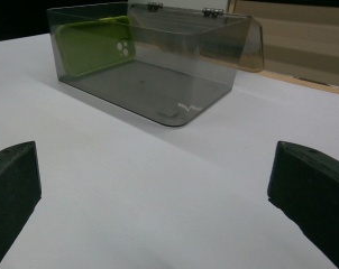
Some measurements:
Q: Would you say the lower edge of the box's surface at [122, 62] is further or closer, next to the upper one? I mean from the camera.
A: further
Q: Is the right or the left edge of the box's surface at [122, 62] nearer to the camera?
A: the right edge
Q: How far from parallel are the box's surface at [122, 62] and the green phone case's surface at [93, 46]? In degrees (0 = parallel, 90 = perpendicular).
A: 1 deg
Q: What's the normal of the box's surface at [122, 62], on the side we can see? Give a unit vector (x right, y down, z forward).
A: x=-0.53, y=0.42, z=-0.73
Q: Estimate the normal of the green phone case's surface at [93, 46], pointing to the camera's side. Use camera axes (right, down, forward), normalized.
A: x=-0.55, y=0.43, z=-0.72
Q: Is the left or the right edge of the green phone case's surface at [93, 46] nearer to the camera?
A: the right edge
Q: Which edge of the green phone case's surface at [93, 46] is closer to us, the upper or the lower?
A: the upper edge
